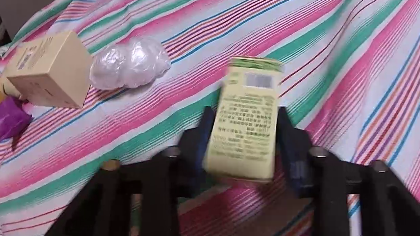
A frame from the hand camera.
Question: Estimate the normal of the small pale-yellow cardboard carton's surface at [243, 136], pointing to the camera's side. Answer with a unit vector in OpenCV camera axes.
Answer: x=-0.16, y=-0.42, z=-0.89

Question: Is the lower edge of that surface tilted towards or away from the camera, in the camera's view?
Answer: towards

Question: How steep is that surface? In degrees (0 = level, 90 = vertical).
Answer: 3 deg

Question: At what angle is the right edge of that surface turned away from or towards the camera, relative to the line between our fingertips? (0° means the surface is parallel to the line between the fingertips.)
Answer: 1 deg towards

